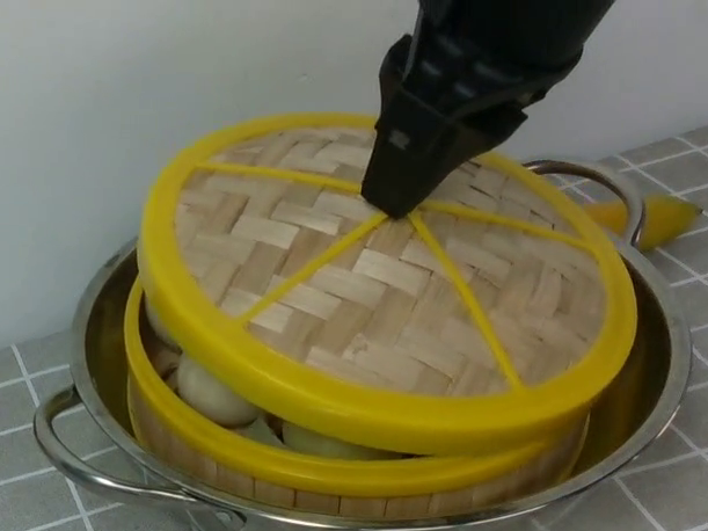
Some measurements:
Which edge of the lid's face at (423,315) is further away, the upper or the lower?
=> upper
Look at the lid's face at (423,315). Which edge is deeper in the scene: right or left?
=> right
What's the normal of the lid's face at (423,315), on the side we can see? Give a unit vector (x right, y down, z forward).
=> [0.17, -0.73, -0.66]
